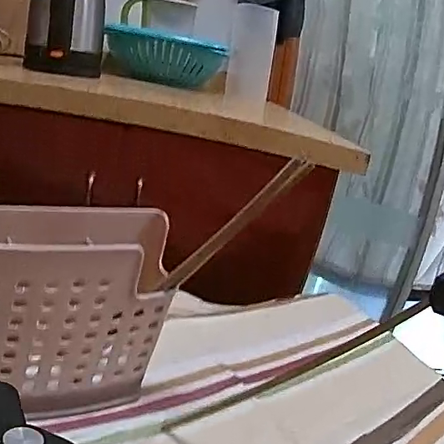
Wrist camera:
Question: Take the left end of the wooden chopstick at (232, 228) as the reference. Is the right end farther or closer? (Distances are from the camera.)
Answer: closer

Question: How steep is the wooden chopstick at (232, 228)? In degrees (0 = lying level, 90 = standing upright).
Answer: 59 deg

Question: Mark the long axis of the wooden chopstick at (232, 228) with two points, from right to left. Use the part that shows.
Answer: (305, 156) and (155, 296)

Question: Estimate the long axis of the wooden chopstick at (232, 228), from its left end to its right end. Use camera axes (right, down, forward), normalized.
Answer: (0.71, -0.62, -0.34)

